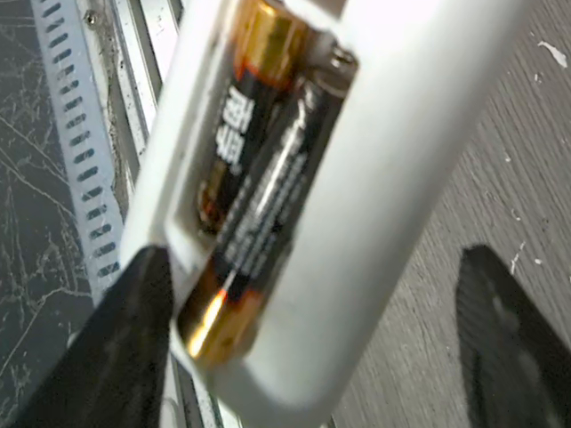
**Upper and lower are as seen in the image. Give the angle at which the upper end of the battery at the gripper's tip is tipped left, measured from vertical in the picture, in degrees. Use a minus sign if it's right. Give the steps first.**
Ends: upper (339,48); lower (200,364)
Result: -24

